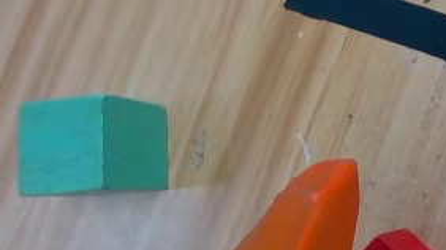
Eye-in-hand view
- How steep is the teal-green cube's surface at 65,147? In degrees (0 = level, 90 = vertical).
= 1 degree
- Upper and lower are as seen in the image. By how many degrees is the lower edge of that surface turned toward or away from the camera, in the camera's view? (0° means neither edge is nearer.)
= Toward the camera by 6 degrees
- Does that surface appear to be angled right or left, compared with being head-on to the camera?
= Left
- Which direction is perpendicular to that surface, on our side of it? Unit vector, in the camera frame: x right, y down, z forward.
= x=-0.54, y=-0.11, z=-0.84
